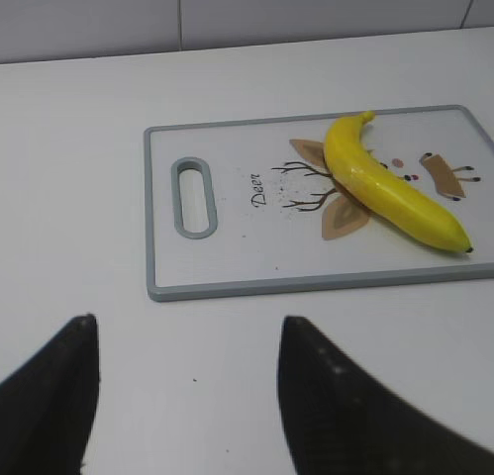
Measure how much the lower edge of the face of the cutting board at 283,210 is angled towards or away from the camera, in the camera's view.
towards by 43°

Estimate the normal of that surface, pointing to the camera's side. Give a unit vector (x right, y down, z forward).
(0.06, -0.64, -0.77)

